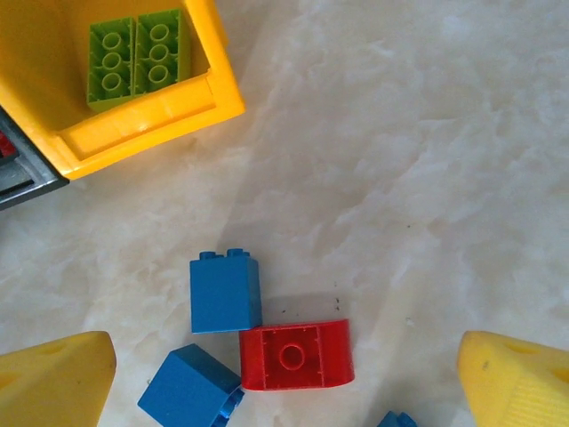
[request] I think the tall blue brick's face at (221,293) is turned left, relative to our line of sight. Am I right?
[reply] yes
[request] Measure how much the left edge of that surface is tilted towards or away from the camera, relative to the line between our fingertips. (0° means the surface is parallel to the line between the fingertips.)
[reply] away from the camera by 8°
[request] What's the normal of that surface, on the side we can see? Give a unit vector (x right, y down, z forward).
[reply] x=-0.14, y=-0.23, z=-0.96
